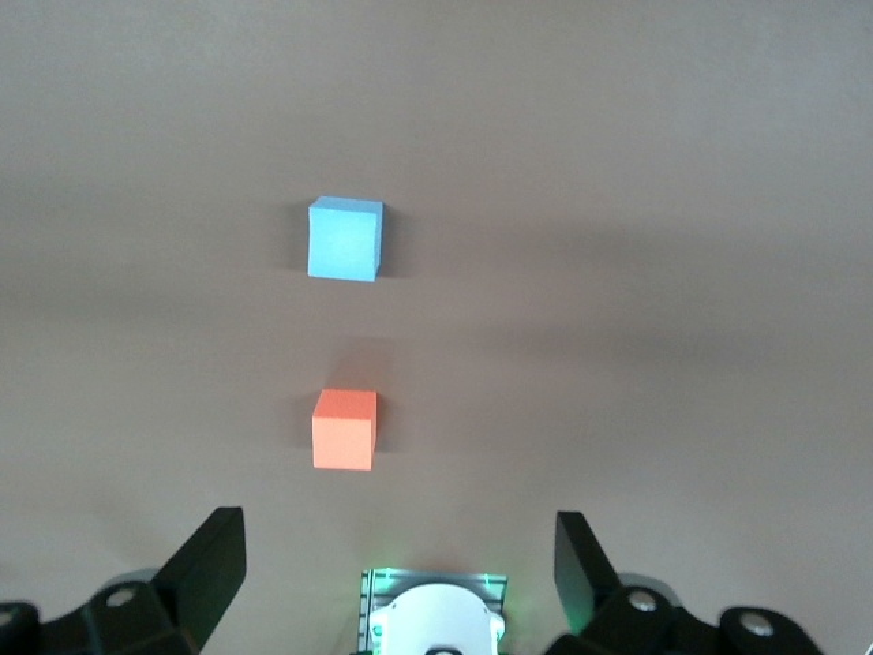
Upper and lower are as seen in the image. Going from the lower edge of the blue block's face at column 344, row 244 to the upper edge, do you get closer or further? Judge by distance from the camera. closer
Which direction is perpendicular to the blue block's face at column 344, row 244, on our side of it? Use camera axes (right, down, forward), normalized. x=0.01, y=0.33, z=-0.94
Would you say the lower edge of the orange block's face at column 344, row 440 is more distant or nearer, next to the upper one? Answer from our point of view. more distant
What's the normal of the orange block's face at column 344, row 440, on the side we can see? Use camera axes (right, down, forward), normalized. x=0.02, y=0.38, z=-0.92
